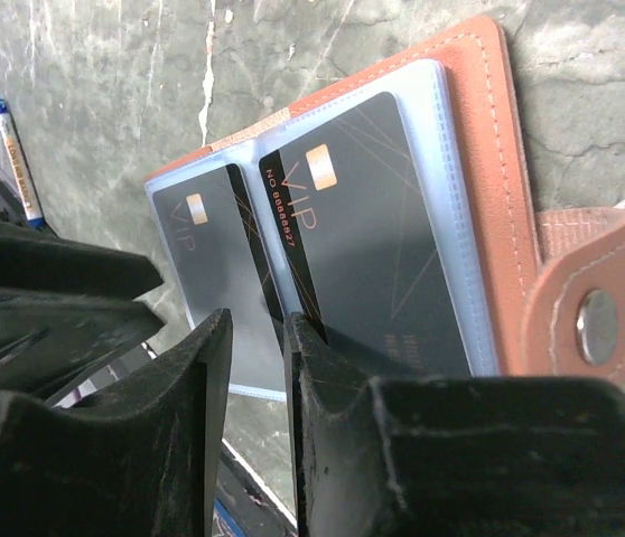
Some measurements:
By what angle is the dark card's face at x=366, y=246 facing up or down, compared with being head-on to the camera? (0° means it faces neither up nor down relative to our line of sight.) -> 19 degrees down.
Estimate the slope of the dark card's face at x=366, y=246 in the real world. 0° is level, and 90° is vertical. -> 0 degrees.
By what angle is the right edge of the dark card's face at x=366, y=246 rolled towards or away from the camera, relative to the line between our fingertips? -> 46 degrees towards the camera.
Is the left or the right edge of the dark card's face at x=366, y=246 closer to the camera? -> The right edge.
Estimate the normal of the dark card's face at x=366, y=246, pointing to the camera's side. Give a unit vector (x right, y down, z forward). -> [-0.67, 0.30, -0.68]
